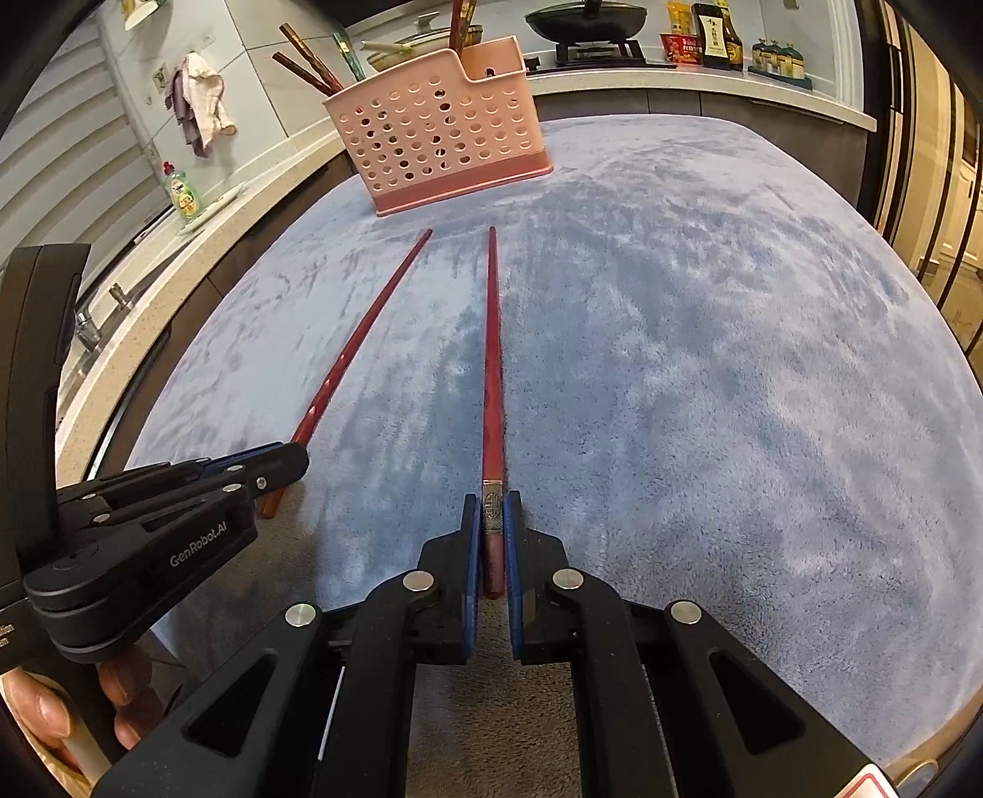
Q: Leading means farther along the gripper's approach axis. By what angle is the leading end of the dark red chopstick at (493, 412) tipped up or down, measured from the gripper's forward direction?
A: 37 deg up.
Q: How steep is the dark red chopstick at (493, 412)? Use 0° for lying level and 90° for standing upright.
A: 2 deg.
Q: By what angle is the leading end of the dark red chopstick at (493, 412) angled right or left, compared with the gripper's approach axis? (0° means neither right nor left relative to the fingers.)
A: 0 deg.
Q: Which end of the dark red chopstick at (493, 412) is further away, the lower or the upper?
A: Upper.
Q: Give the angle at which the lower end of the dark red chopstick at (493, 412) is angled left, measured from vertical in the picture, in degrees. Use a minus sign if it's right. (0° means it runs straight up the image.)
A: 0
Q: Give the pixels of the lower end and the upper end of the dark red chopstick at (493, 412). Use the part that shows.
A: (493, 598) and (493, 227)
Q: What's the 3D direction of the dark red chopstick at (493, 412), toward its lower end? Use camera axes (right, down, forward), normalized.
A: [0.00, 0.76, -0.65]
